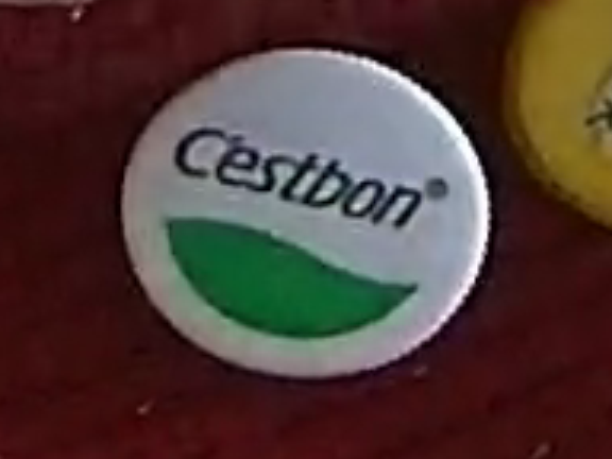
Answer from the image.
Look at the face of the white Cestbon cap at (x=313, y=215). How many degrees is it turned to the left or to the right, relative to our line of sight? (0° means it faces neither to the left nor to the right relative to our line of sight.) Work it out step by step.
Normal (right, down, forward): x=0.01, y=-0.01, z=-1.00
Result: 1° to the right
